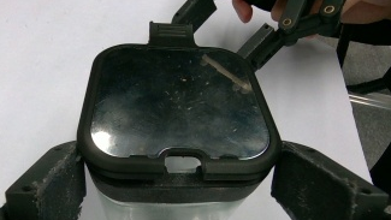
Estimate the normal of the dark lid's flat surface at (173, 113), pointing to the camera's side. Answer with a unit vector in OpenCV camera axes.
x=0.18, y=-0.66, z=-0.73
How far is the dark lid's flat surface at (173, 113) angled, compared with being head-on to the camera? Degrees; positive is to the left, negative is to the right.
-9
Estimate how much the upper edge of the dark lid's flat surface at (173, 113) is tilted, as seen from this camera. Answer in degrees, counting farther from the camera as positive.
41
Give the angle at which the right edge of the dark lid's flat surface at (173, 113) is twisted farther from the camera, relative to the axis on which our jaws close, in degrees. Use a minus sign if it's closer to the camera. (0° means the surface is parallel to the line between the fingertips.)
4
